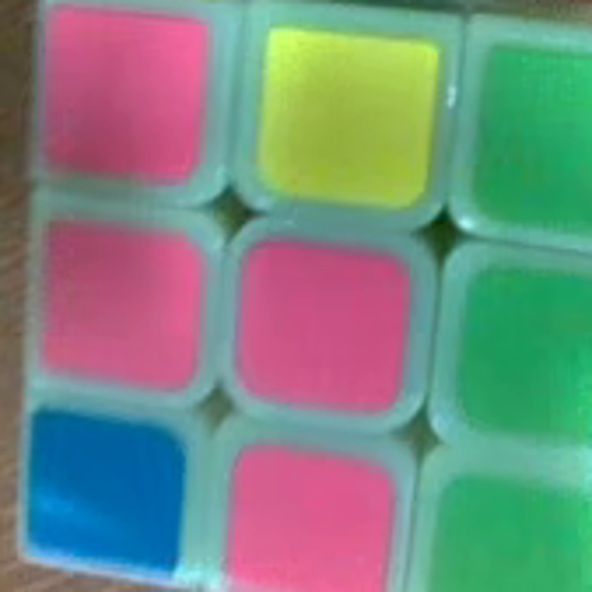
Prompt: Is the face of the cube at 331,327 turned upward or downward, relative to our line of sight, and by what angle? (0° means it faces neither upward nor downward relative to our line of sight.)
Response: 20 degrees down

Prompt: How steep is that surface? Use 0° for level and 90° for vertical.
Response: 1 degree

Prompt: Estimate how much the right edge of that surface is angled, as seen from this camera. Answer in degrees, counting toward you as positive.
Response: 7

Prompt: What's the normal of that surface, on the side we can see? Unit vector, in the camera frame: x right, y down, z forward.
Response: x=-0.15, y=0.32, z=-0.94

